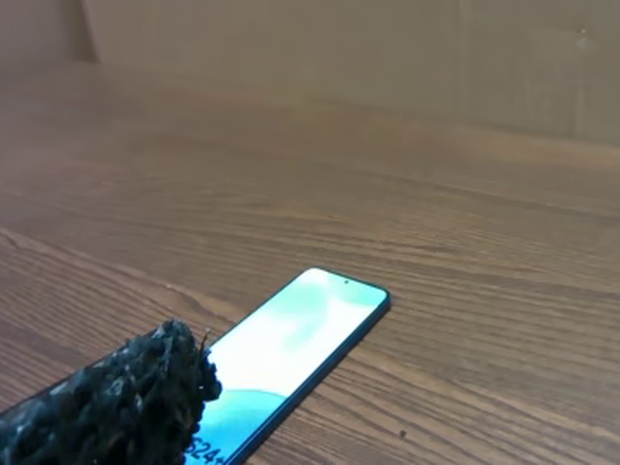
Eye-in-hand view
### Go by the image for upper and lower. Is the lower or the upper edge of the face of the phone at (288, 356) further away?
Upper.

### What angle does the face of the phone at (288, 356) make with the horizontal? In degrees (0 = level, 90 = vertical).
1°.

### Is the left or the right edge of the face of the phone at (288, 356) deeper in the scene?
Left.

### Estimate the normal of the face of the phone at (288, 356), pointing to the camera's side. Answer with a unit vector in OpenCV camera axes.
x=-0.16, y=-0.84, z=-0.51

